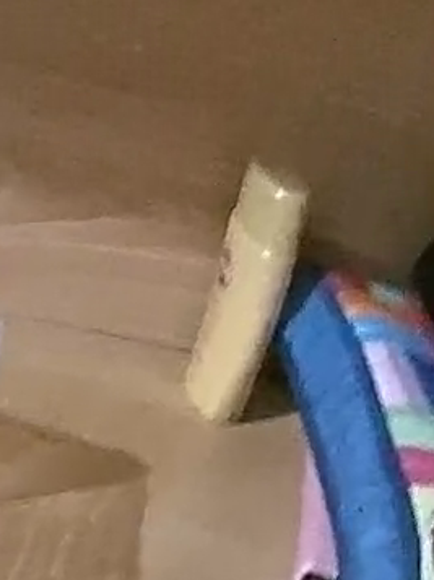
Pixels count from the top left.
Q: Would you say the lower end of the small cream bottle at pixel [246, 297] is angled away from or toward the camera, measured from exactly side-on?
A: Away from the camera
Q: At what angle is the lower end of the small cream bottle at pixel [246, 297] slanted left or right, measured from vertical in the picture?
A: 17° left
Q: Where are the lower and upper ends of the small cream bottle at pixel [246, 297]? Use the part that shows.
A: [205, 422] and [280, 171]
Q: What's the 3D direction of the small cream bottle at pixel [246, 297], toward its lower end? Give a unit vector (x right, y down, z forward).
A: (-0.28, 0.86, 0.43)
